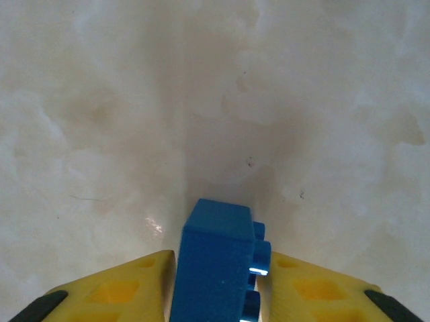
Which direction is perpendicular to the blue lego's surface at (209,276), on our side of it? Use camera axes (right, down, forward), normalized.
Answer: (-0.12, 0.06, -0.99)
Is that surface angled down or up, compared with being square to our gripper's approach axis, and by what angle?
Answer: 21 degrees up.
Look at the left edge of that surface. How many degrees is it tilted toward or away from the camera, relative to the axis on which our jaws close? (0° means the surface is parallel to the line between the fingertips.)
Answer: 7 degrees away.
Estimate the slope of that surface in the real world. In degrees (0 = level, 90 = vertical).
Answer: 3 degrees.
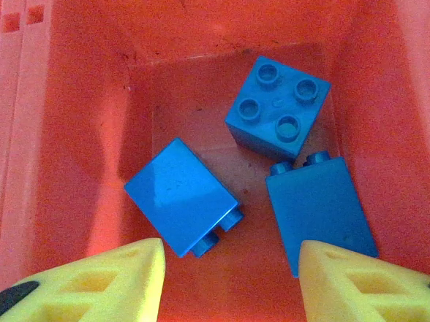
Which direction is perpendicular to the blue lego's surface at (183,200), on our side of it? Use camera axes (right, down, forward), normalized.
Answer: (-0.17, -0.16, -0.97)
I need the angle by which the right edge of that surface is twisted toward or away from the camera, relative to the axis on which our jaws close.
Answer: 7 degrees toward.
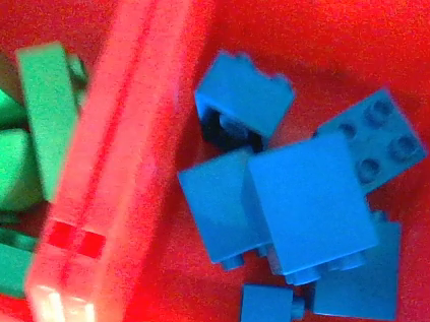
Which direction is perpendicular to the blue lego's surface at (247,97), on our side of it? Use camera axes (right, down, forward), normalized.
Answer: (0.00, -0.28, -0.96)
